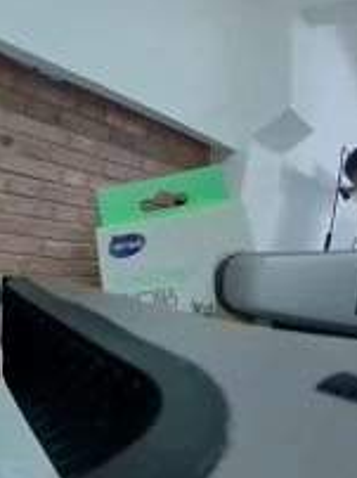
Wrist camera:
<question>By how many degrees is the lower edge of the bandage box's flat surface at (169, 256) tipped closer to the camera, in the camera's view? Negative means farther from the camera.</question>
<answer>1</answer>
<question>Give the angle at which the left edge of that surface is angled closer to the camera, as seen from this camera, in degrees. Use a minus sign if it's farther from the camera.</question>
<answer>0</answer>
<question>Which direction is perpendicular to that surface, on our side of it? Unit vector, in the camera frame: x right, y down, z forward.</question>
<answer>(0.02, -0.05, -1.00)</answer>
